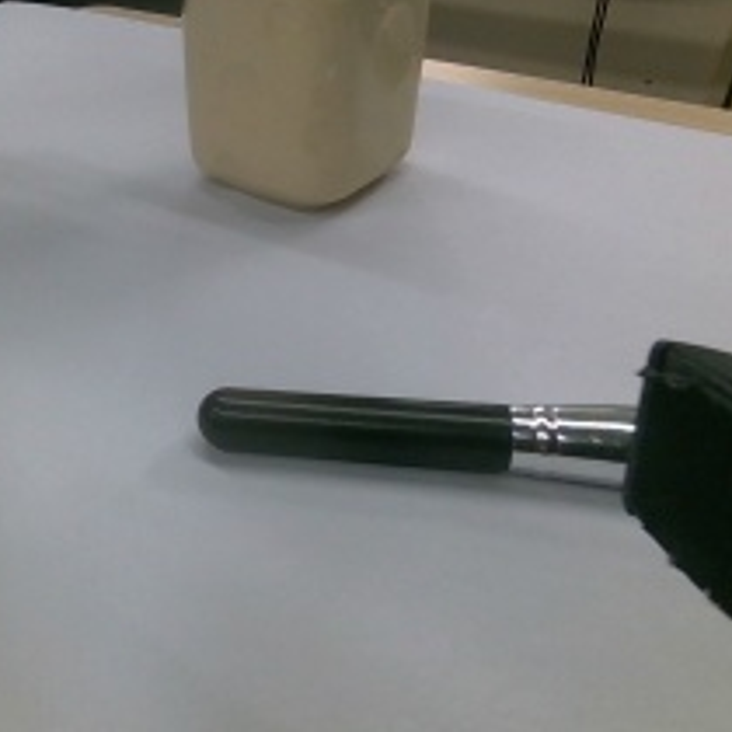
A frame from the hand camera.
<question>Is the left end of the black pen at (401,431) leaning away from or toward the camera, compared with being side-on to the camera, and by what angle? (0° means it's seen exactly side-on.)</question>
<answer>5° toward</answer>
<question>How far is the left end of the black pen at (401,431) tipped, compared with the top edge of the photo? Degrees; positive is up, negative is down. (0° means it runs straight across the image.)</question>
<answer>3</answer>
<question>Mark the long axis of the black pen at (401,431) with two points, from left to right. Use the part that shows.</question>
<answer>(199,422) and (633,441)</answer>
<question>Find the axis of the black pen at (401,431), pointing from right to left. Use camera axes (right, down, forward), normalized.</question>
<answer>[-1.00, -0.02, -0.03]</answer>
